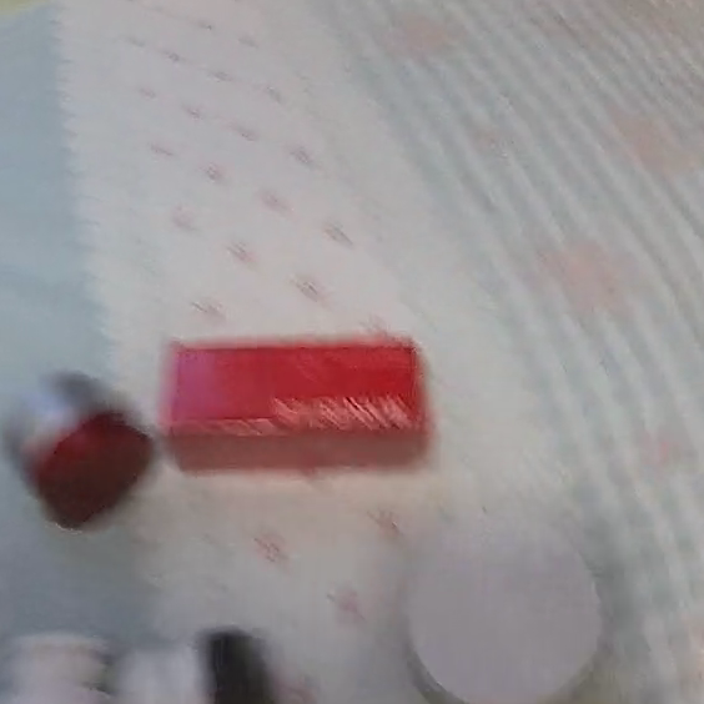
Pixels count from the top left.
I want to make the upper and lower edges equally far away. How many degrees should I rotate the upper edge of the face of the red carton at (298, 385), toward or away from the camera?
turn it 28 deg toward the camera
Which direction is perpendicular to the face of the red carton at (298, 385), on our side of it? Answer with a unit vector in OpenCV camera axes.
x=0.00, y=-0.51, z=-0.86
